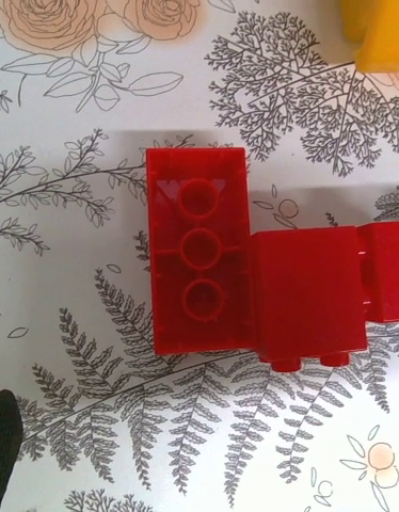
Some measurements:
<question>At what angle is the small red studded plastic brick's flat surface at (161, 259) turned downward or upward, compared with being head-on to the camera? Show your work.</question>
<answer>Normal (right, down, forward): x=0.10, y=-0.10, z=-0.99
Result: Upward by 5 degrees</answer>
